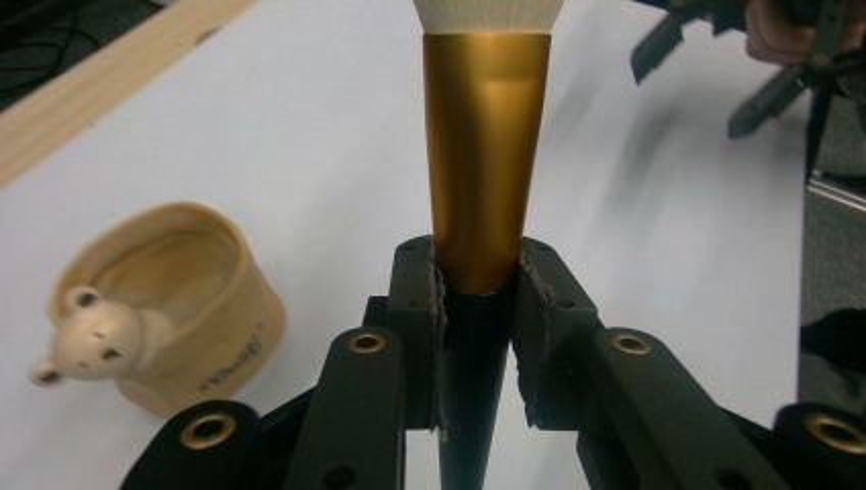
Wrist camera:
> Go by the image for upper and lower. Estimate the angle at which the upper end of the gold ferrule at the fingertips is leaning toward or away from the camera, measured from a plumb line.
away from the camera by 30 degrees
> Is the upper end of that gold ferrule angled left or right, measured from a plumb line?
left
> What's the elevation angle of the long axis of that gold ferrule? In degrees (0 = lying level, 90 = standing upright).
59 degrees
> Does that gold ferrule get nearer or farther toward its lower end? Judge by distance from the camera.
farther
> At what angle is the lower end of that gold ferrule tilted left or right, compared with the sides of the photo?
left by 6 degrees
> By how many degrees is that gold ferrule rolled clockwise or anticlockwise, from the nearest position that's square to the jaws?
clockwise by 3 degrees
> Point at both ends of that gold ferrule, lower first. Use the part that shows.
(470, 292) and (496, 31)
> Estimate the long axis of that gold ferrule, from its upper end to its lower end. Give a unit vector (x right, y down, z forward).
x=-0.04, y=0.88, z=0.47
